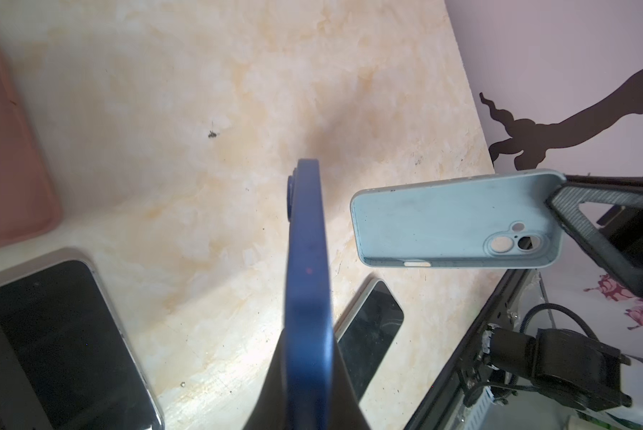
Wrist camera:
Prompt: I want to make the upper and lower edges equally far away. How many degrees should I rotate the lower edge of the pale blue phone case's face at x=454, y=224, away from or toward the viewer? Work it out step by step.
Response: Normal (right, down, forward): (-0.25, 0.50, -0.83)
Result: turn it toward the viewer by 32 degrees

